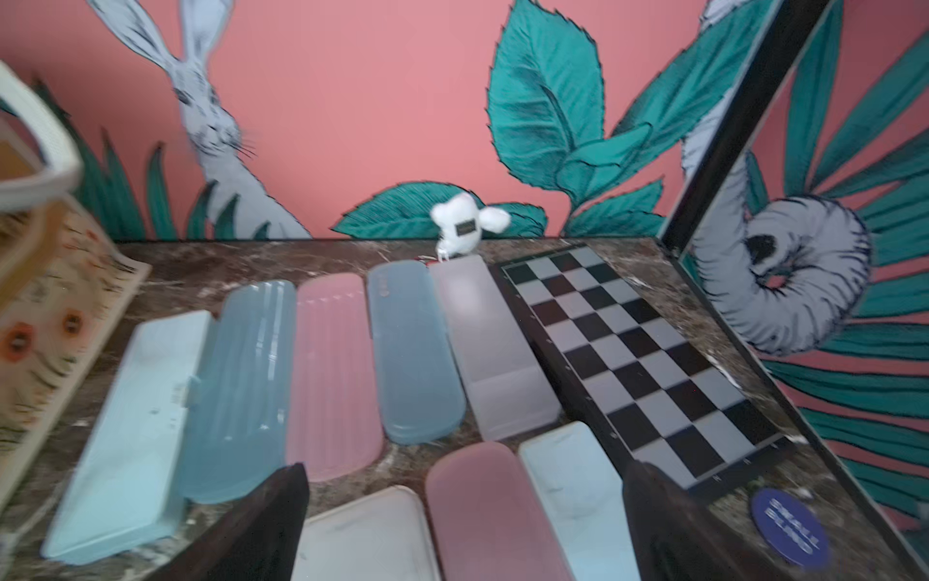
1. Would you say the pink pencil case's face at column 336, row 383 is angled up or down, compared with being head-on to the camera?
up
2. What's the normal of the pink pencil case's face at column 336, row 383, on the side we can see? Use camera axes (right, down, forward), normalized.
[0.06, -0.72, -0.69]
